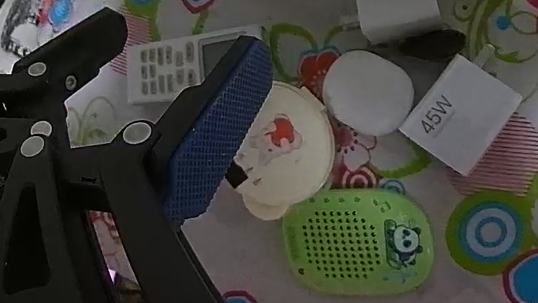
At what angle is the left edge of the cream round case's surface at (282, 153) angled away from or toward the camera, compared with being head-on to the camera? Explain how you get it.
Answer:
Normal (right, down, forward): (-0.42, 0.02, -0.91)
Result: Away from the camera by 23°.
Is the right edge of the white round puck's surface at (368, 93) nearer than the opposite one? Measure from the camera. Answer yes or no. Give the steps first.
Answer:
Normal (right, down, forward): (-0.43, 0.04, -0.90)
Result: Yes.
